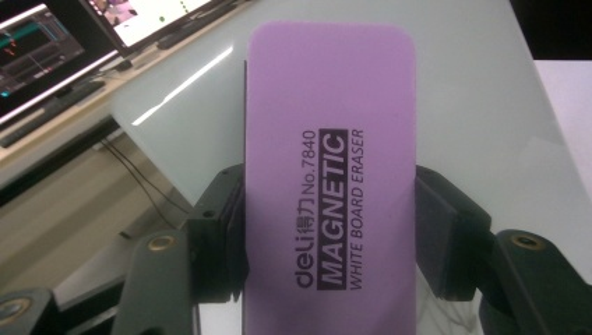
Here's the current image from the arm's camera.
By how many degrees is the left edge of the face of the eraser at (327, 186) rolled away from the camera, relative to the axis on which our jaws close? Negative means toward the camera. -3
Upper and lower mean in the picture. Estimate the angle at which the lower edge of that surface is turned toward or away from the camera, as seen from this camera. 4° away.
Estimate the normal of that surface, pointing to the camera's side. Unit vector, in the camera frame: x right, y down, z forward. (0.05, 0.01, -1.00)
